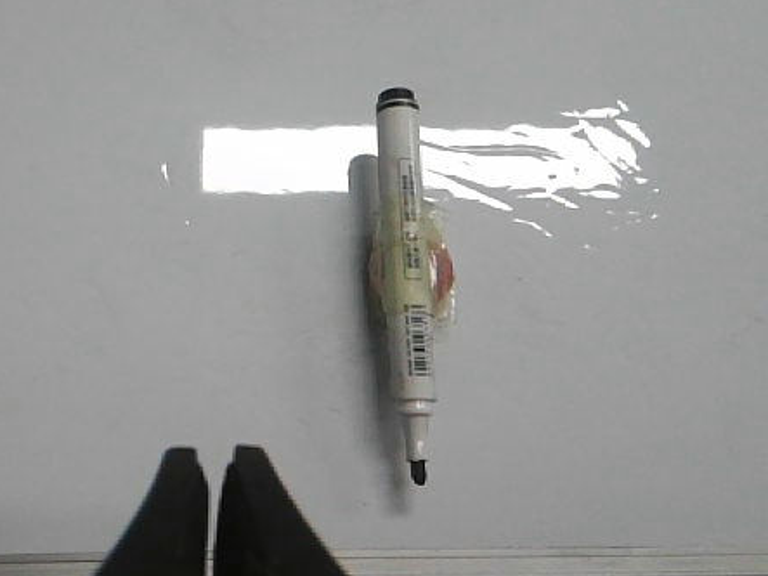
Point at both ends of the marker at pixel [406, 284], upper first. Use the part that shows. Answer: [394, 88] and [418, 484]
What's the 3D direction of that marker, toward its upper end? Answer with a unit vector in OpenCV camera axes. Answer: (-0.05, -0.97, 0.26)
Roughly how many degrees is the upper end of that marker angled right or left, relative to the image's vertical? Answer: left by 3°
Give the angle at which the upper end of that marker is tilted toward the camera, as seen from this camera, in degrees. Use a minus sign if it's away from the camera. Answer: -16
